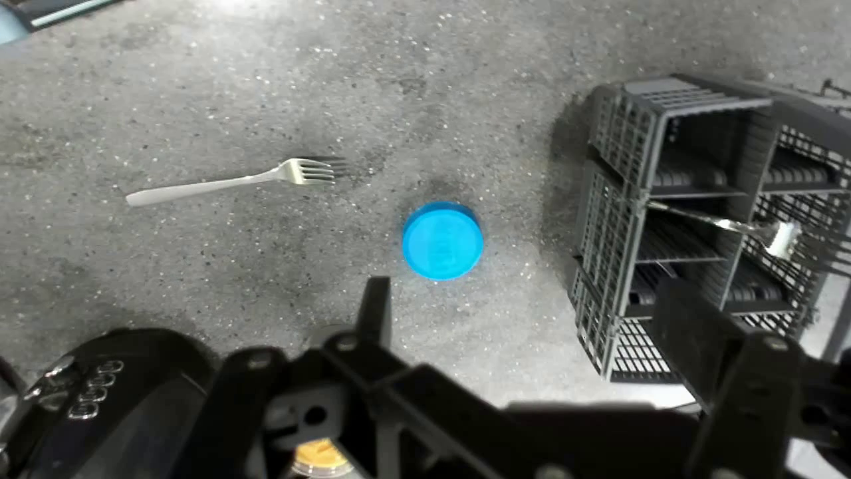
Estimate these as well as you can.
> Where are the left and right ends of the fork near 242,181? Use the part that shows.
126,200 and 343,164
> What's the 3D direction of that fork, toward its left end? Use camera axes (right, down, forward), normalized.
(-0.99, 0.15, 0.08)
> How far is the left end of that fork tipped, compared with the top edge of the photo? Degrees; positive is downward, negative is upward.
9
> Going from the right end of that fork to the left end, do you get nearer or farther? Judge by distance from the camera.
Farther
